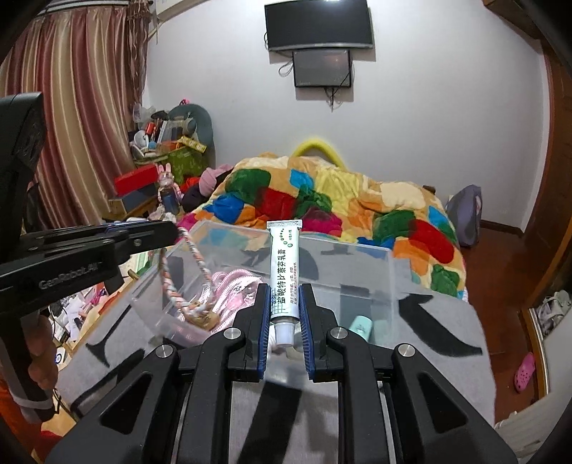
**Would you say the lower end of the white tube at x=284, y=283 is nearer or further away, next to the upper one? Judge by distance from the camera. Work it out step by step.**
Ends: lower x=283, y=346; upper x=285, y=219
Axis, upper to lower (right, down, forward): (0.00, 0.77, -0.64)
Result: nearer

